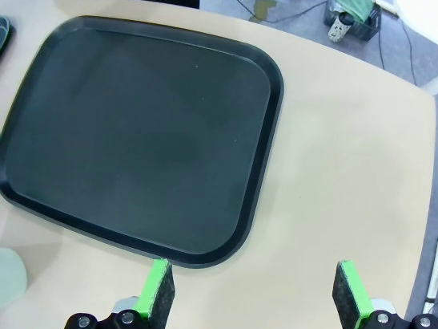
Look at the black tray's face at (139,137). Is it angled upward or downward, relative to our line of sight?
Upward
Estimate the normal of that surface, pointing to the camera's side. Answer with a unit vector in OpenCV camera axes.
x=0.01, y=-0.18, z=-0.98
